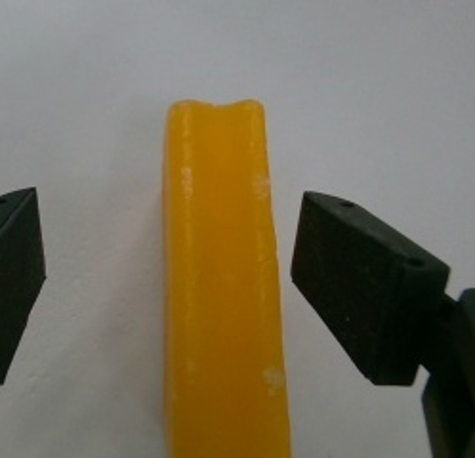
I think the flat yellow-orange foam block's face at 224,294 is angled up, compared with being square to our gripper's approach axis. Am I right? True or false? true
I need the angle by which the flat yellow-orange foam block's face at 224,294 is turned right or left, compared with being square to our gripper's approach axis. left by 3°
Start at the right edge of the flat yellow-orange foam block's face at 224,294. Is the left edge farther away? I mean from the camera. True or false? false
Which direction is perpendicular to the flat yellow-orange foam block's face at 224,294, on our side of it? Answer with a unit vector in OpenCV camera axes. (0.18, -0.29, -0.94)
